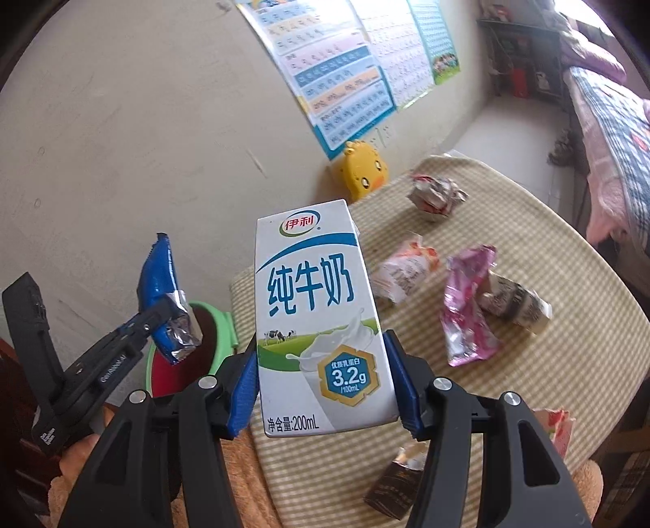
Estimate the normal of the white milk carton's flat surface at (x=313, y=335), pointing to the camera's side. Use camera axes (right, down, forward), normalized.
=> x=-0.14, y=-0.53, z=-0.84
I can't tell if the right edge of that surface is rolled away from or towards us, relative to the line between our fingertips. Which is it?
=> Towards us
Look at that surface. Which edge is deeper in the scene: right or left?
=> The left edge
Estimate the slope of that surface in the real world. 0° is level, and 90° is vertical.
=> 17 degrees
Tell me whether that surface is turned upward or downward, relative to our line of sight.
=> Upward
